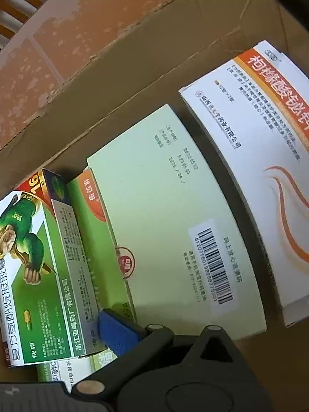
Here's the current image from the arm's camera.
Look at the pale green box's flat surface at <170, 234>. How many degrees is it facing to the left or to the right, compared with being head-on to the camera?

19° left

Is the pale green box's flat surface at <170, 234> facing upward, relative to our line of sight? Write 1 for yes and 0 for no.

1

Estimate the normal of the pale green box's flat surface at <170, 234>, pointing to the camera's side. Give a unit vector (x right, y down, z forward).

(-0.38, -0.25, -0.89)

